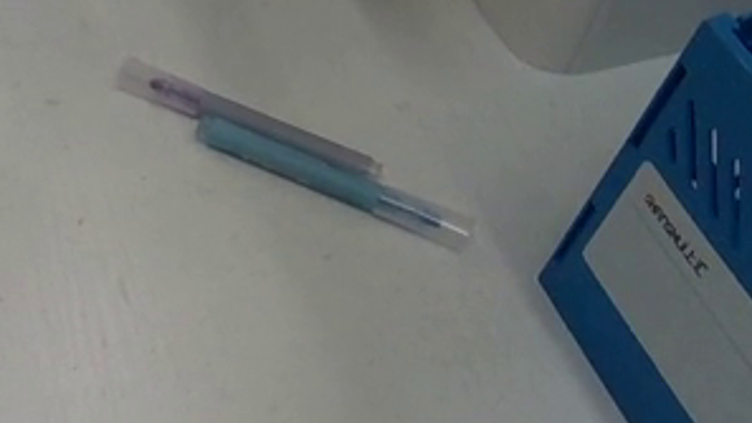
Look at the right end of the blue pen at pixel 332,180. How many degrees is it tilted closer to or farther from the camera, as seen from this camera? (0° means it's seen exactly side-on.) 6° closer to the camera
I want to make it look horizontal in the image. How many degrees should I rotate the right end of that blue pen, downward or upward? Turn it 22° upward
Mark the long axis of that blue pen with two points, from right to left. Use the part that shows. 471,236 and 198,125
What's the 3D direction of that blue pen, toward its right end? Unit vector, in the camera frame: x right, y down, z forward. x=0.91, y=0.40, z=-0.05
